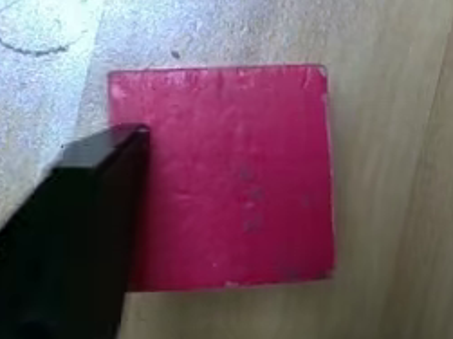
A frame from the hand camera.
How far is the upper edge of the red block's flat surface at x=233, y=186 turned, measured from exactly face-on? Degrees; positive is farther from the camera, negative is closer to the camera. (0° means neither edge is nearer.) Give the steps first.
Normal (right, down, forward): x=0.05, y=0.03, z=-1.00
Result: -3

